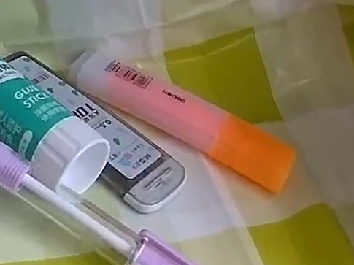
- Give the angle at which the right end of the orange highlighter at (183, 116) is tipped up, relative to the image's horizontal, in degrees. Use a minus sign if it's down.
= -28
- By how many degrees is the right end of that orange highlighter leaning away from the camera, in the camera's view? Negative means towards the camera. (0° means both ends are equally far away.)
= -7
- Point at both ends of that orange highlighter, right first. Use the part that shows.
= (290, 175) and (72, 62)
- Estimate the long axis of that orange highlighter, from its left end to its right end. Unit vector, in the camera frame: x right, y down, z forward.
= [0.89, 0.44, -0.12]
